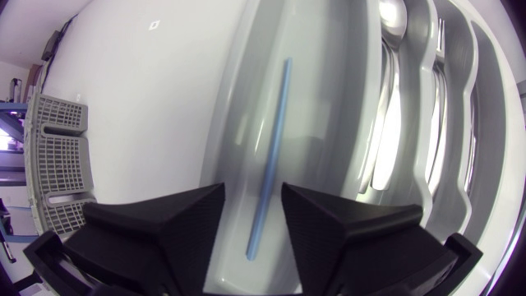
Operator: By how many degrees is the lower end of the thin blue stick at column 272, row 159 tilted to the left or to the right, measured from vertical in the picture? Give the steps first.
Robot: Ends: lower column 250, row 260; upper column 289, row 57
Result: left by 11 degrees
